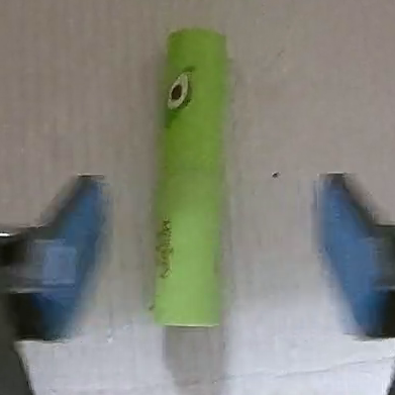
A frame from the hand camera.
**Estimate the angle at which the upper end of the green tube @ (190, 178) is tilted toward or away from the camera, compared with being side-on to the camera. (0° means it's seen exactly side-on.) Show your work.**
Ends: upper (193, 27); lower (188, 328)
Axis, lower to upper (right, down, forward): [0.01, -0.99, 0.15]
Result: 10 deg away

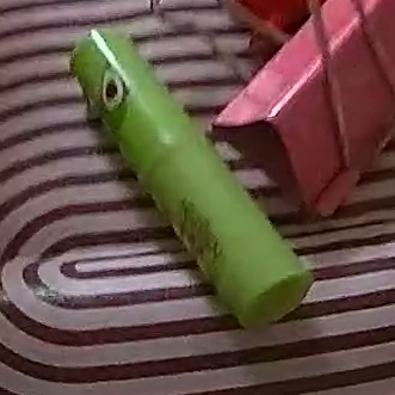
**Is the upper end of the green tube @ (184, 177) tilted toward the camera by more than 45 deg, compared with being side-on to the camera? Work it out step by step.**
Ends: upper (86, 34); lower (285, 317)
Axis, lower to upper (right, down, forward): [-0.49, -0.71, 0.51]
Result: No

